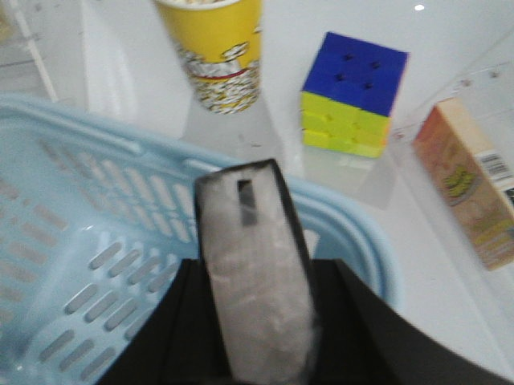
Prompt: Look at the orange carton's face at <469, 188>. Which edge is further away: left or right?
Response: Left.

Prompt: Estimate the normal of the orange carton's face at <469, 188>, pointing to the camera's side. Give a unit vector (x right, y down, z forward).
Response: [-0.94, 0.32, -0.11]

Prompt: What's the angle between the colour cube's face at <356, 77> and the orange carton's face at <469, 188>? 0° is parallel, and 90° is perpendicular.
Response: 89°.

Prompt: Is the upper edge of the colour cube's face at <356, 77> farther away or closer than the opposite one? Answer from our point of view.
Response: Farther away.

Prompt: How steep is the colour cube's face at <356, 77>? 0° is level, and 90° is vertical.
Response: 1°.

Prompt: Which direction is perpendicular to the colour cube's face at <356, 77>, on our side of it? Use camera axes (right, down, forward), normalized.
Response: [-0.02, -0.41, -0.91]

